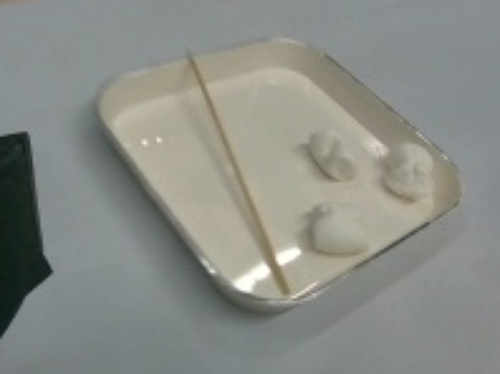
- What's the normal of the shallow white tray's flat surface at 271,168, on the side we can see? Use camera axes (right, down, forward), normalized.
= x=0.20, y=-0.65, z=-0.74
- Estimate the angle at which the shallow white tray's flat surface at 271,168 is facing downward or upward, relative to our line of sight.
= 44 degrees upward
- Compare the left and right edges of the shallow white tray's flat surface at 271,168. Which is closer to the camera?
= the left edge
